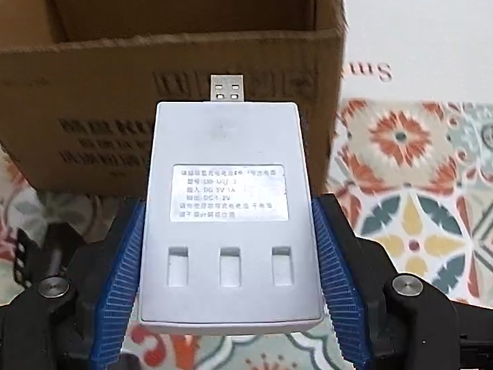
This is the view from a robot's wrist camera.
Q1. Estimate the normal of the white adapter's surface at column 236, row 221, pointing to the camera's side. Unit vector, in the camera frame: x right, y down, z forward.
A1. [0.01, -0.39, -0.92]

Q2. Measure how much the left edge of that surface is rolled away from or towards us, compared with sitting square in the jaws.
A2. 2 degrees away from us

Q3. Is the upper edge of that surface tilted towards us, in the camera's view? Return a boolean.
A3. false

